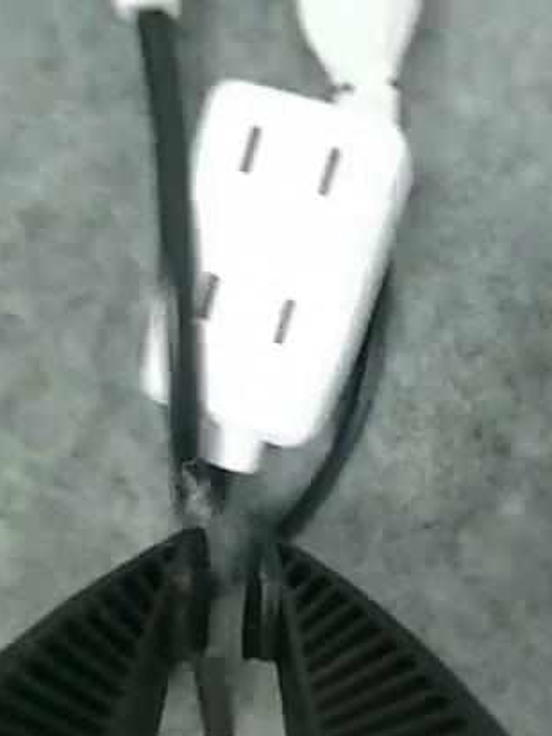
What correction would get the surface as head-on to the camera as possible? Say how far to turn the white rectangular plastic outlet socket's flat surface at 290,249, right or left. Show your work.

Normal (right, down, forward): (-0.02, 0.02, -1.00)
Result: 0°

